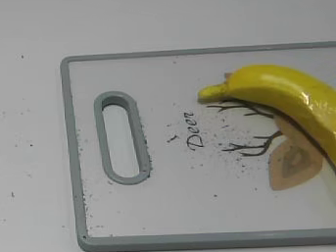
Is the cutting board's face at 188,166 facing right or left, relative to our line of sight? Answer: right
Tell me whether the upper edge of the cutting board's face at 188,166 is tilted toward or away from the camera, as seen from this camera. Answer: away from the camera
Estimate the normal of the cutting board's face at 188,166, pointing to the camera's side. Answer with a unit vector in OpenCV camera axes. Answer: [0.16, -0.68, -0.71]
